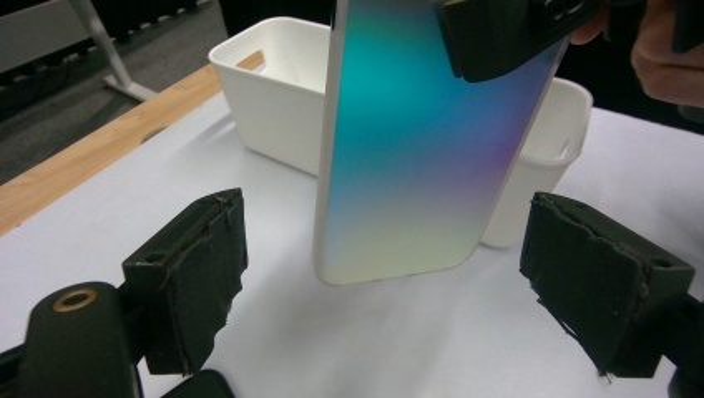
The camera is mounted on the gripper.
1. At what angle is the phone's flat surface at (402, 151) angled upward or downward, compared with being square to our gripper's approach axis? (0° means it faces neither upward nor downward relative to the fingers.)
19 deg down
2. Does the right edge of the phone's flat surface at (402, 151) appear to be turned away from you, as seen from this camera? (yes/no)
yes
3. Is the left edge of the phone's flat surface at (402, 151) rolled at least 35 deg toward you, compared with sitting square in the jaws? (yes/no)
no
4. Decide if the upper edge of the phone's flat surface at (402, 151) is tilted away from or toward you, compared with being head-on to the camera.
toward
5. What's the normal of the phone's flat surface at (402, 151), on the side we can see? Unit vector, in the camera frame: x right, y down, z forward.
[0.23, 0.59, -0.77]
